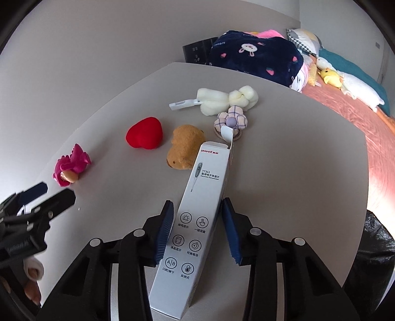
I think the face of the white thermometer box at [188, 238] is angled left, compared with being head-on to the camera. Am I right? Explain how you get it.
Normal (right, down, forward): x=-0.23, y=-0.56, z=-0.80
Result: yes
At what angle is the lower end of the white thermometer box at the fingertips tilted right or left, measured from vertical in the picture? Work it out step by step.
Ends: lower [164, 315]; upper [220, 131]
Result: left by 17 degrees
